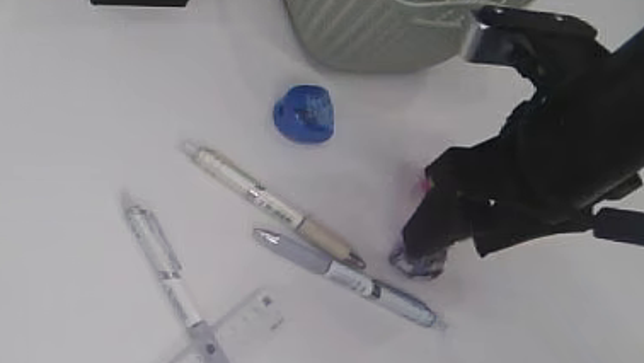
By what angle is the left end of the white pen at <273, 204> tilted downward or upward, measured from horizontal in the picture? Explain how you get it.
Ends: left <184, 143>; right <365, 266>
Result: 34 degrees up
